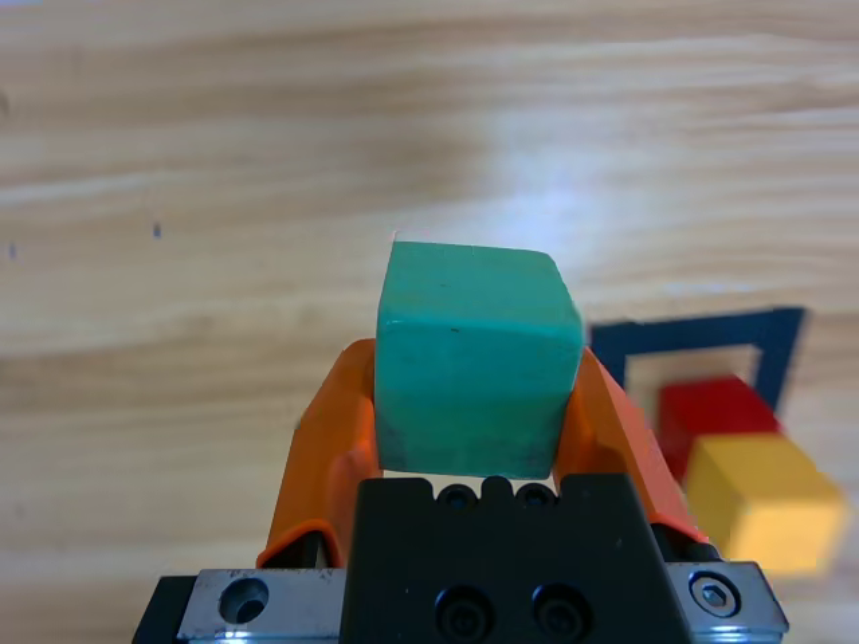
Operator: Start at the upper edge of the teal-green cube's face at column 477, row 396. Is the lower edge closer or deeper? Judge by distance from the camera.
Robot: Deeper
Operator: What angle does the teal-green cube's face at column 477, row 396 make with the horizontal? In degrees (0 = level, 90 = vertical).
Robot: 3°
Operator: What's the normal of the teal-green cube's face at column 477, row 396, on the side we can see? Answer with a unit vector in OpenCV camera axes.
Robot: x=-0.02, y=0.50, z=-0.87
